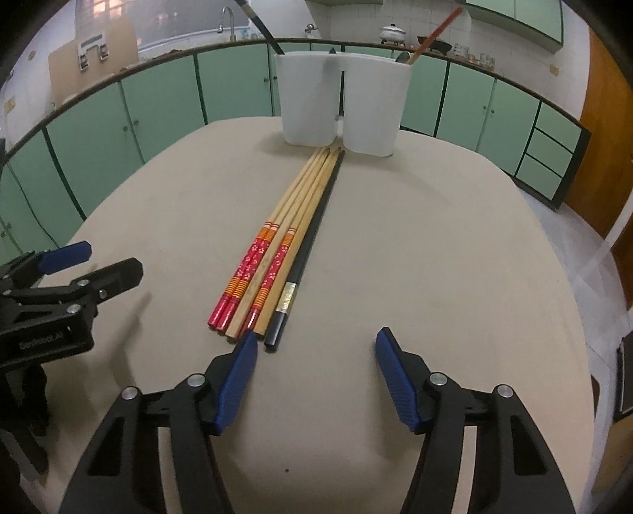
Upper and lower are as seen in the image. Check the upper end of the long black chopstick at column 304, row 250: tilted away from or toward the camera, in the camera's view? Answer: Away.
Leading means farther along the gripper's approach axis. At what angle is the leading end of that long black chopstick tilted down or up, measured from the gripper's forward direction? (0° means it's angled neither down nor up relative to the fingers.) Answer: 36 degrees up.
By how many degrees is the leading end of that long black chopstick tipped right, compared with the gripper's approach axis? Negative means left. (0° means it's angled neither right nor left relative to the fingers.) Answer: 17
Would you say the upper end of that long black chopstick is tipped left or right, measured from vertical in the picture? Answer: Right.
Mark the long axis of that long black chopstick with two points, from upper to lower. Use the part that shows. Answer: column 344, row 150 and column 267, row 351
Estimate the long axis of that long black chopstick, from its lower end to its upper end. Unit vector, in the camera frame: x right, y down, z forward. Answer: x=0.24, y=-0.72, z=0.65
